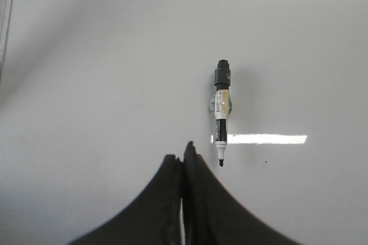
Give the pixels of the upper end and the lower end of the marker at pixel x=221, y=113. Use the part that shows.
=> x=222, y=60 and x=221, y=166
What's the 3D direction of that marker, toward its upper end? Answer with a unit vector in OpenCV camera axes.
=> (0.04, -0.99, 0.11)
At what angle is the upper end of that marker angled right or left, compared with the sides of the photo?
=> Right by 1°.
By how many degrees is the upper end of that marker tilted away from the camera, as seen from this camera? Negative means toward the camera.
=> 9
